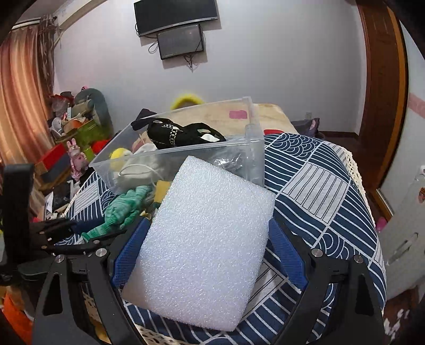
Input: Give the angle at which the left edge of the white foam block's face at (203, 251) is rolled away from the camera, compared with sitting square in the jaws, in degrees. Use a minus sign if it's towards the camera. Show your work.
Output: Normal (right, down, forward): [0.20, -0.52, -0.83]
Line between the fingertips: [1.00, 0.00, 0.03]
Result: -10
